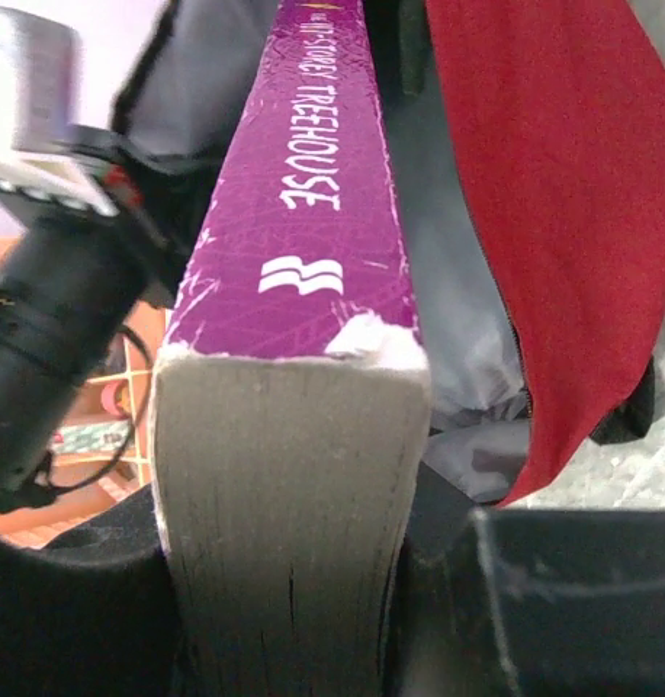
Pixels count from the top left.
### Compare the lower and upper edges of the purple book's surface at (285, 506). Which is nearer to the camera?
Upper.

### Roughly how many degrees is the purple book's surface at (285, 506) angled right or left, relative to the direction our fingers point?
Right by 2°.

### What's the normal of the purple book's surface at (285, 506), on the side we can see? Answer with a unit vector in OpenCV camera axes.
x=0.00, y=0.44, z=-0.90

